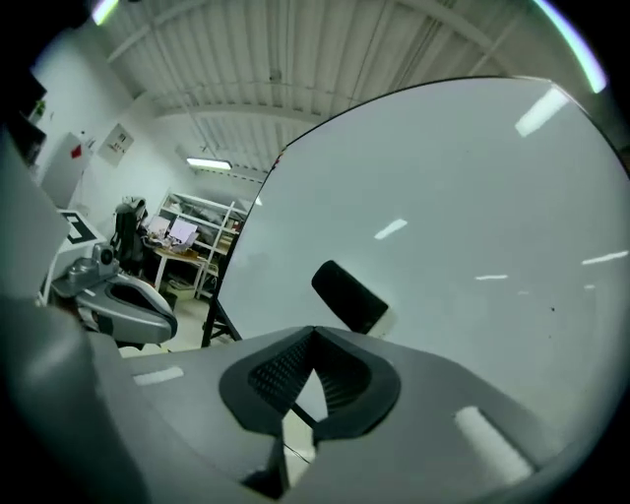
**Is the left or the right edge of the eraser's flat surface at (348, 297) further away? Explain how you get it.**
Normal (right, down, forward): x=-0.65, y=-0.29, z=-0.70
Result: the left edge

